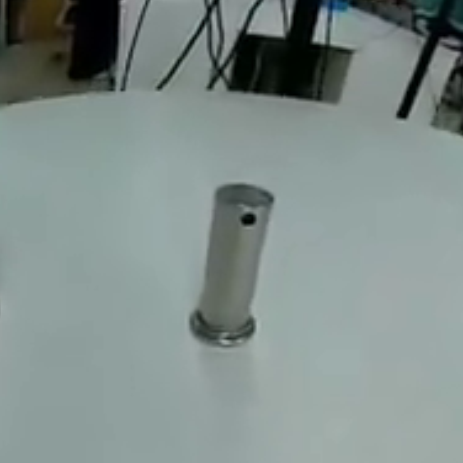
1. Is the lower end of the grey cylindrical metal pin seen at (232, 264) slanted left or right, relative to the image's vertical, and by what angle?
left by 9°
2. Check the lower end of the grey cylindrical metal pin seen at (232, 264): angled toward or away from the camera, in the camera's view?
away from the camera
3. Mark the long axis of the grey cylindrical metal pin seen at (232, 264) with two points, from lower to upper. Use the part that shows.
(218, 346) and (245, 184)
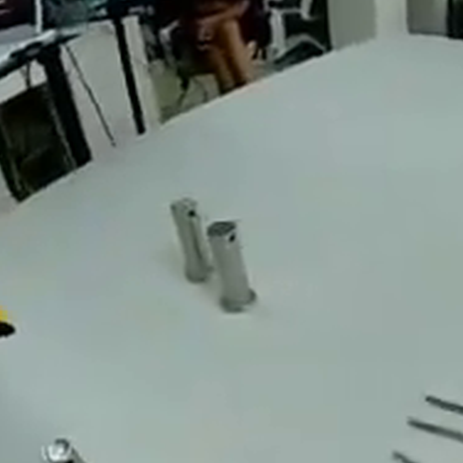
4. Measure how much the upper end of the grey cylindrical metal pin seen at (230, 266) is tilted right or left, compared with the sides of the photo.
left by 13°
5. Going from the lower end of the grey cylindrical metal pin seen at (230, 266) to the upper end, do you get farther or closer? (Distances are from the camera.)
closer
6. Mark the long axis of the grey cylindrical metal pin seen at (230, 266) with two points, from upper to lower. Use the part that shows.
(219, 221) and (240, 310)
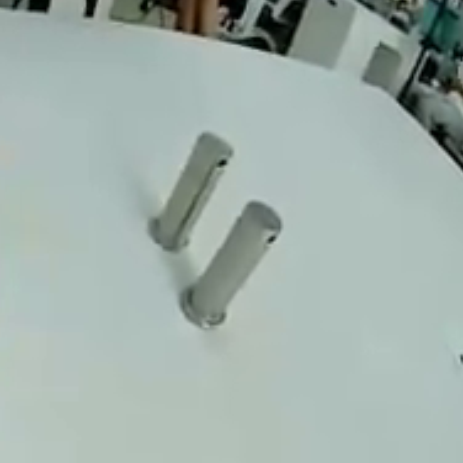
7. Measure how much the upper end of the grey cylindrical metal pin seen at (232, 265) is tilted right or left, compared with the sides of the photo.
right by 34°
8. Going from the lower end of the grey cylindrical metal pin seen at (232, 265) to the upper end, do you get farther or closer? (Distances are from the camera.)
closer
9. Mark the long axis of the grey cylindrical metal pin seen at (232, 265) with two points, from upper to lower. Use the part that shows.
(269, 207) and (193, 321)
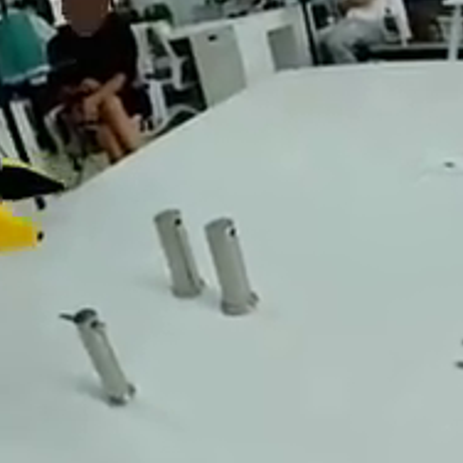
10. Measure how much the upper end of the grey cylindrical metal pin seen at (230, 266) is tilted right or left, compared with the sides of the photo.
left by 14°
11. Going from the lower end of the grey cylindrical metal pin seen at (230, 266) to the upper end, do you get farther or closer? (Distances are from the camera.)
closer
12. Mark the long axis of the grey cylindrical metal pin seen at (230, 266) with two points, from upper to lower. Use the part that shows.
(218, 219) and (242, 314)
